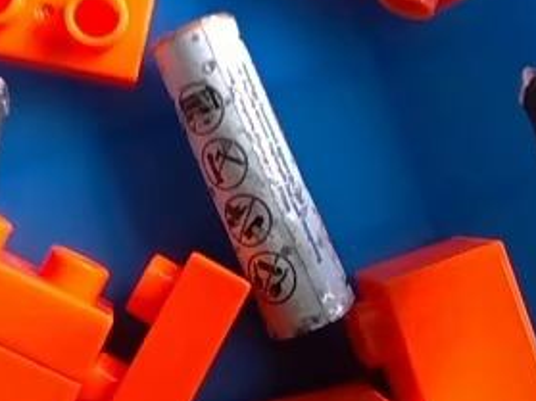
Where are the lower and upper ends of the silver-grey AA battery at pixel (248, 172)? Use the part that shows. (316, 327) and (183, 26)
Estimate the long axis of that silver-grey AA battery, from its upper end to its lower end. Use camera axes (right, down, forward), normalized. (0.40, 0.90, 0.15)
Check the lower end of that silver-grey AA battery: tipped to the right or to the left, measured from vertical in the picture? To the right
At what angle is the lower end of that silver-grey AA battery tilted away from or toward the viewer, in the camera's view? 7° away from the viewer
